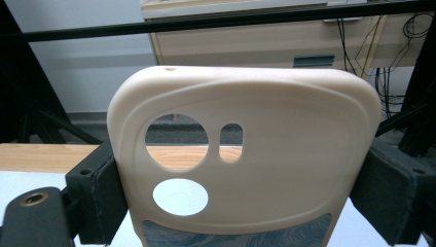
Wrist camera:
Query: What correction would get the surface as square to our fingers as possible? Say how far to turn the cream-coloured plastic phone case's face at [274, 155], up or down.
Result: turn it 4 deg up
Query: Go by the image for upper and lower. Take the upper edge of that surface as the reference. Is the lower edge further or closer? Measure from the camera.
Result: further
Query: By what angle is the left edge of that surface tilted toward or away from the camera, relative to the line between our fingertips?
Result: 0 deg
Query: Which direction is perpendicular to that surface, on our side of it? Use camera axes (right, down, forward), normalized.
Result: x=0.01, y=0.38, z=-0.92
